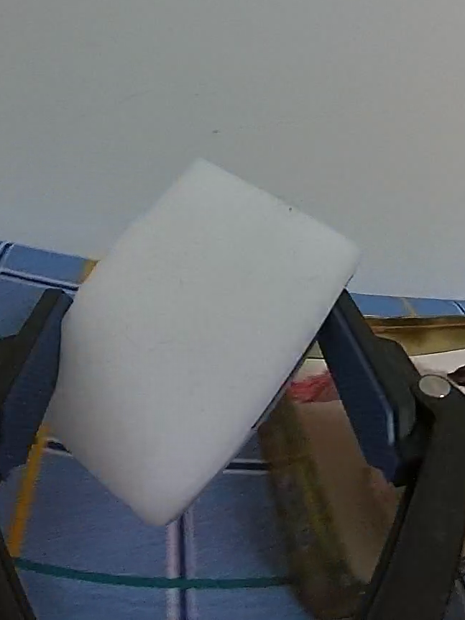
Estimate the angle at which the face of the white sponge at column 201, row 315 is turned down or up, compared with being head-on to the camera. up by 9 degrees
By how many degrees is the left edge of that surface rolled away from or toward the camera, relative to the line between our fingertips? away by 8 degrees
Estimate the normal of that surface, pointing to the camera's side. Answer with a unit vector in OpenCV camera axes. (-0.03, -0.17, -0.98)
